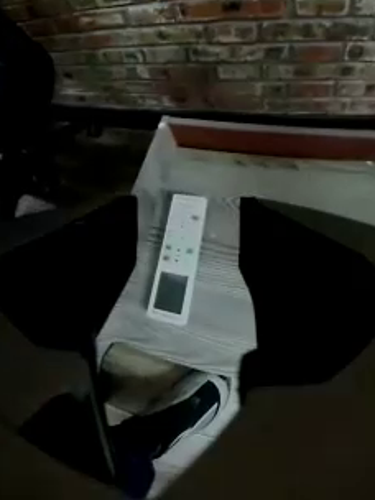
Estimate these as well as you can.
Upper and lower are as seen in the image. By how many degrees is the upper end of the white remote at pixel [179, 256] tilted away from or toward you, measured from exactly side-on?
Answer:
1° away
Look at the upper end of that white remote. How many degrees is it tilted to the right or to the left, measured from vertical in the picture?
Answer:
12° right
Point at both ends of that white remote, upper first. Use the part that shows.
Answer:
[191, 194] and [165, 323]
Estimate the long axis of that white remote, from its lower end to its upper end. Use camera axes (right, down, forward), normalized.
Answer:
x=0.19, y=-0.98, z=0.04
